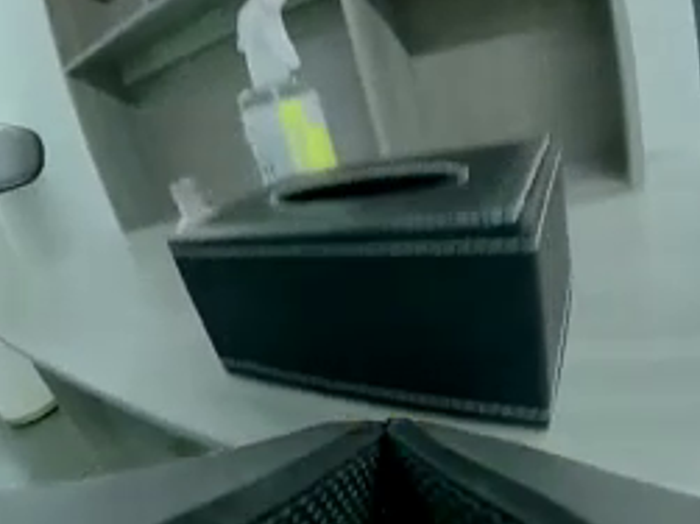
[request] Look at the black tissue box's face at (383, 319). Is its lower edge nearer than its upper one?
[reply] No
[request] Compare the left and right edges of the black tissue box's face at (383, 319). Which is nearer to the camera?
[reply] Right
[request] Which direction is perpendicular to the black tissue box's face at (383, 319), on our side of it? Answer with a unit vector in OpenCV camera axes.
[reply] x=-0.50, y=0.43, z=-0.75
